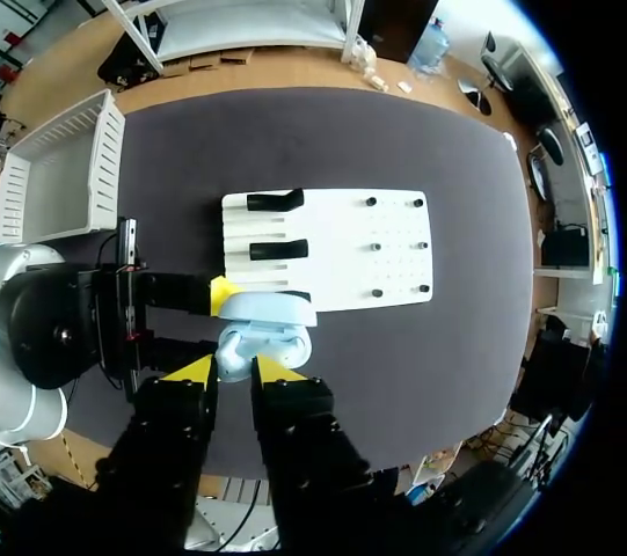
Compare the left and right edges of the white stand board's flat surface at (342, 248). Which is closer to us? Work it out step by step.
Normal (right, down, forward): [0.15, 0.05, -0.99]
Result: The left edge.
